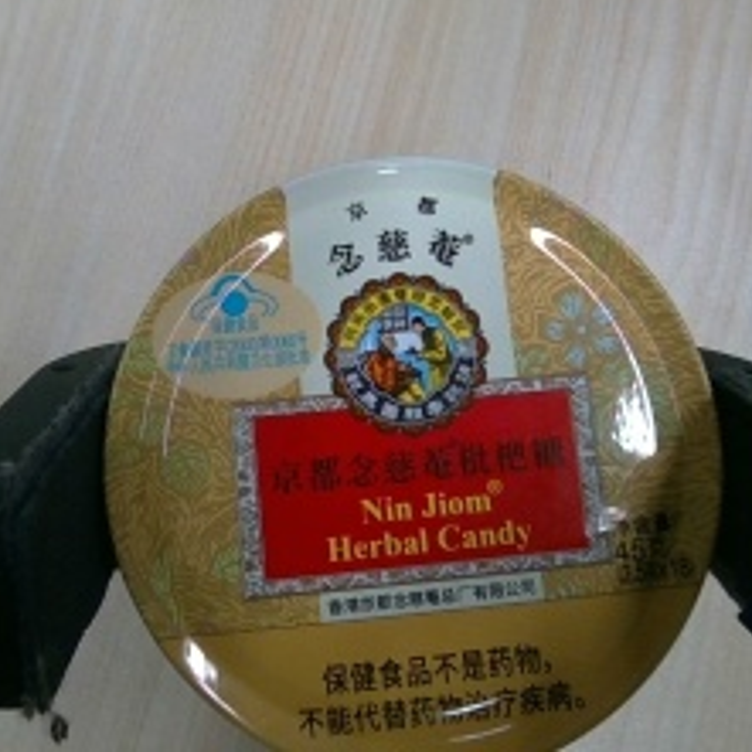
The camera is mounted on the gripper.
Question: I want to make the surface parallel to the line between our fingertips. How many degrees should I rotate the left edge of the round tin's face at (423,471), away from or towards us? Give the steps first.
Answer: Normal (right, down, forward): x=0.09, y=-0.05, z=-0.99
Line between the fingertips: x=1.00, y=0.00, z=0.06
Result: turn it away from us by 2°

